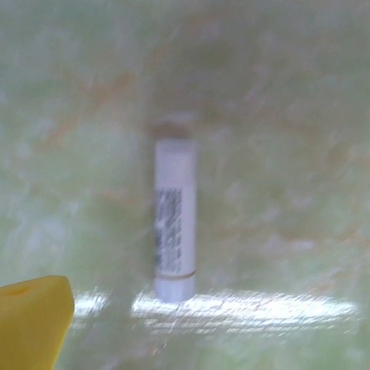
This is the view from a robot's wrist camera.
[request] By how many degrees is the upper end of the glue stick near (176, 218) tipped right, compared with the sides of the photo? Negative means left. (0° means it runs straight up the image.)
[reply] -1
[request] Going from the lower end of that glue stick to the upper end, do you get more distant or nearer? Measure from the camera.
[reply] Nearer.
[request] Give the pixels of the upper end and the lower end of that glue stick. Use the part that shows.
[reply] (175, 139) and (177, 302)
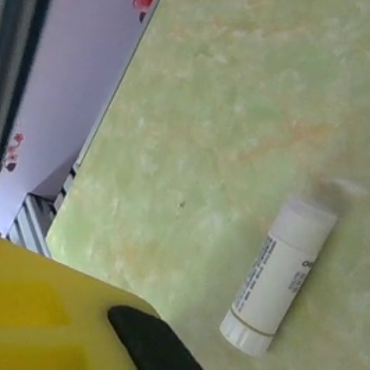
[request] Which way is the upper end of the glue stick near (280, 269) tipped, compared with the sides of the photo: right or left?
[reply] Right.
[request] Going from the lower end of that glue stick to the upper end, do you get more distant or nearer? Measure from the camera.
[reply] Nearer.
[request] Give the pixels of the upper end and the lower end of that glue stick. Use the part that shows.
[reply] (320, 191) and (238, 349)
